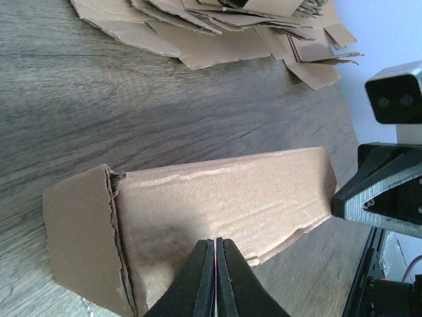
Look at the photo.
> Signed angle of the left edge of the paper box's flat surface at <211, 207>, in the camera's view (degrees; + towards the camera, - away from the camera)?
43
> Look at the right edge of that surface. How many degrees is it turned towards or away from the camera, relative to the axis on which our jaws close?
away by 44 degrees
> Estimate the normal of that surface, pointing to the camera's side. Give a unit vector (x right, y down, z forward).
(0.68, -0.21, -0.71)
